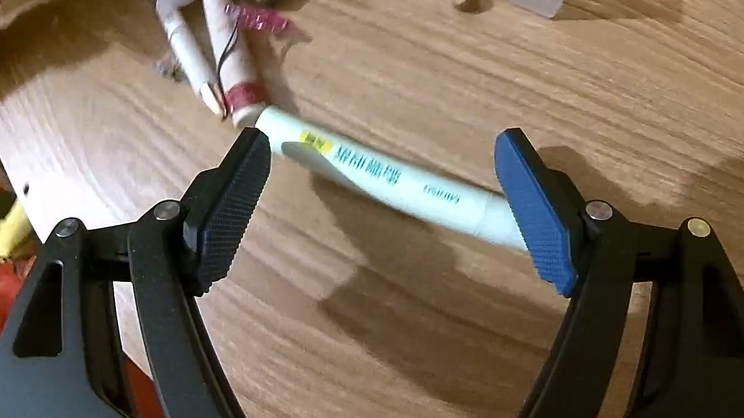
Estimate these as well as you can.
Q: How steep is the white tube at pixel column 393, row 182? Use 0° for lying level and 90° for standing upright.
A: 2 degrees
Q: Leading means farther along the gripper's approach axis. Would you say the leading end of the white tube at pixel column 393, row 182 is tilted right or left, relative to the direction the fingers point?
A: left
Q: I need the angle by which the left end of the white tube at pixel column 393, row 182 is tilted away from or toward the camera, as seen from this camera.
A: 5 degrees away from the camera
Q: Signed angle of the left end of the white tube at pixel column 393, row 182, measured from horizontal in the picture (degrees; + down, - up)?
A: -22
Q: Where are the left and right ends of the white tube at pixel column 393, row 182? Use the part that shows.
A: column 258, row 119 and column 532, row 231
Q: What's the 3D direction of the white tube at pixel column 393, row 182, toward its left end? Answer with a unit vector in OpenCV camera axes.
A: x=-0.91, y=-0.41, z=0.10
